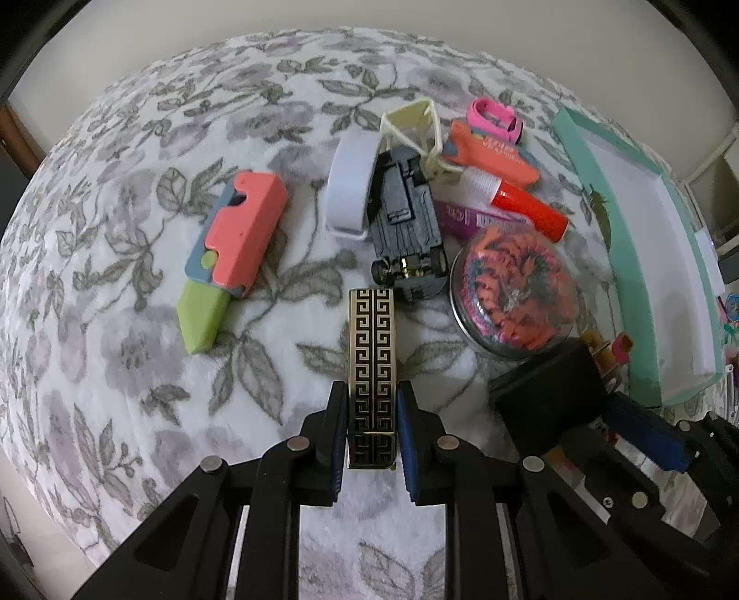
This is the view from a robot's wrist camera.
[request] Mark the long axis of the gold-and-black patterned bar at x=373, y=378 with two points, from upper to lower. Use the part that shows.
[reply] x=372, y=288 and x=374, y=468
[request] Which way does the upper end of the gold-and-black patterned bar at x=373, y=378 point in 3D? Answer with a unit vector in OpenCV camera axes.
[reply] (-0.01, -0.94, 0.35)
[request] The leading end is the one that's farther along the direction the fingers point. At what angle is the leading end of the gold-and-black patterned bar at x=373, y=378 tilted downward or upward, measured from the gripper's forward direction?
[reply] 58° upward.
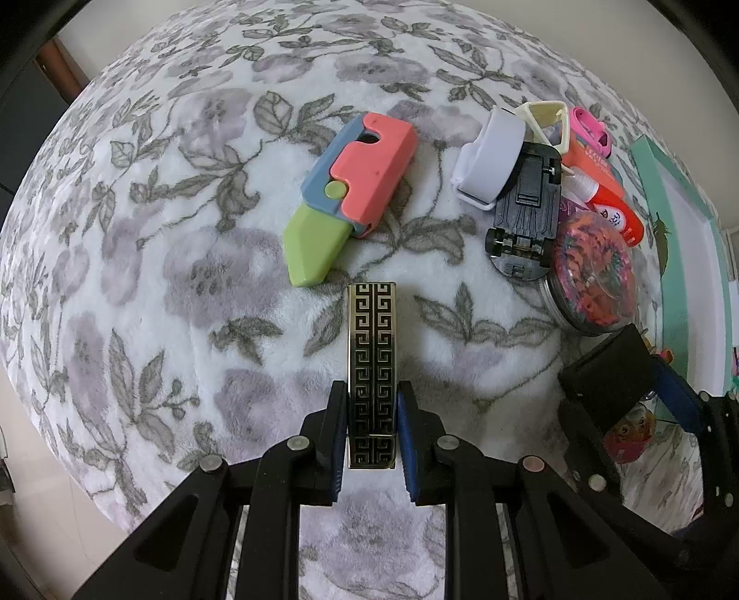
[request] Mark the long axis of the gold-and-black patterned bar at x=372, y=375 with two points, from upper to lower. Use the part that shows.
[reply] x=371, y=281 and x=373, y=469
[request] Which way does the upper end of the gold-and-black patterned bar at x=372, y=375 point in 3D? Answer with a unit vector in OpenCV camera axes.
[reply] (-0.01, -0.98, 0.22)
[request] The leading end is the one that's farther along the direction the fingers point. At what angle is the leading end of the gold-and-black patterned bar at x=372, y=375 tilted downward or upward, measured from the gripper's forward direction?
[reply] 65° upward.
